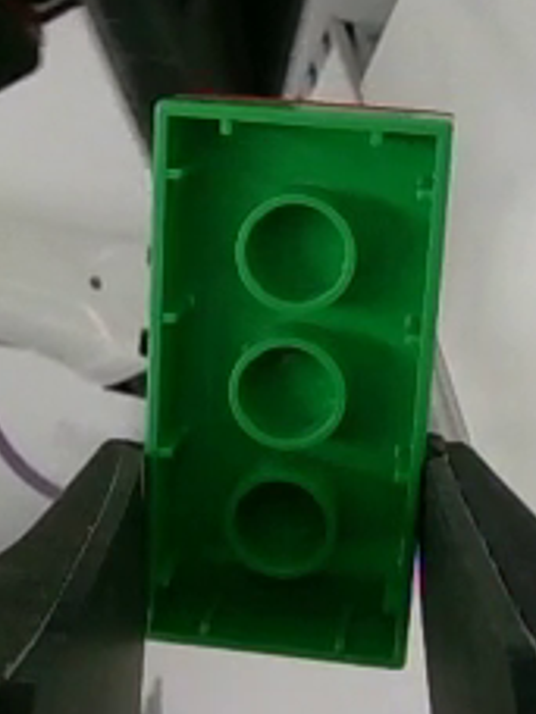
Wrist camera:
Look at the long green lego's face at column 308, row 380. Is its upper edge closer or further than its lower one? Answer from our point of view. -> Closer.
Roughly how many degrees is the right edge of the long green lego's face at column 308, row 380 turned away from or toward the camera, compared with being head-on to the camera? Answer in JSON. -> {"direction": "toward", "degrees": 8}
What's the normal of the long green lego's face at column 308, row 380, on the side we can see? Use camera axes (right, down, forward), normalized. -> [-0.16, 0.24, -0.96]
